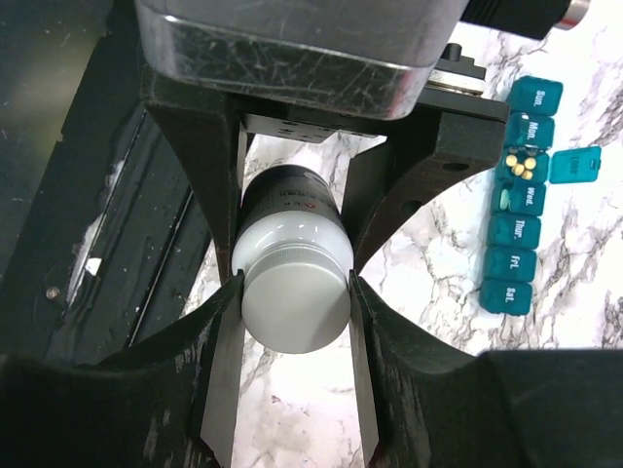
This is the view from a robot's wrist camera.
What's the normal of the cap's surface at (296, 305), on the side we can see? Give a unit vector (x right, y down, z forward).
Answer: (0.06, 0.36, -0.93)
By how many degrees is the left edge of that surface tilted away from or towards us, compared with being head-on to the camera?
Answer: 2° towards us.
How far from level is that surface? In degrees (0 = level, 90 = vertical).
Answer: 20°.
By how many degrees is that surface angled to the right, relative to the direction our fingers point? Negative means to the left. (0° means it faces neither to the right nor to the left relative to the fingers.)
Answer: 4
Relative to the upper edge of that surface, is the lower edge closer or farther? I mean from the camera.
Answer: Farther.
